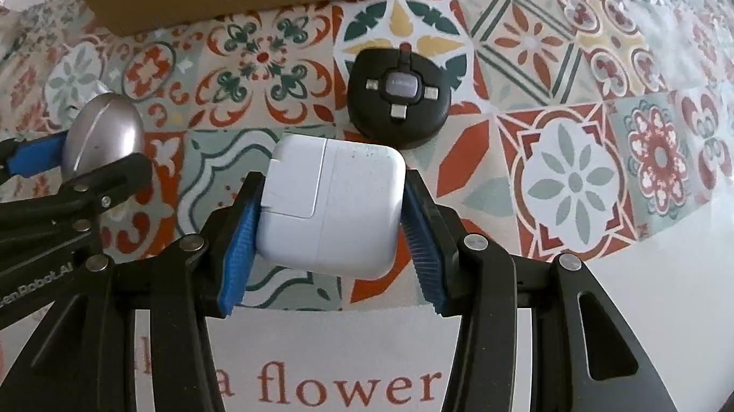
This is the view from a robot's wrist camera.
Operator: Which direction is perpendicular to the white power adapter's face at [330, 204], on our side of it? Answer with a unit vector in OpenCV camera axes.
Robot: (0.08, -0.10, -0.99)
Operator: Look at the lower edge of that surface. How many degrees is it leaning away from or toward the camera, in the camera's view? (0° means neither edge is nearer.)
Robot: 6° toward.
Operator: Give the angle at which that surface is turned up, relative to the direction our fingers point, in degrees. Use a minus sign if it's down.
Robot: 40
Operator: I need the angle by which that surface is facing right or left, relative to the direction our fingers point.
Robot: 2° left.
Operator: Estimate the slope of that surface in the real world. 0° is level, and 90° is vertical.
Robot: 7°.
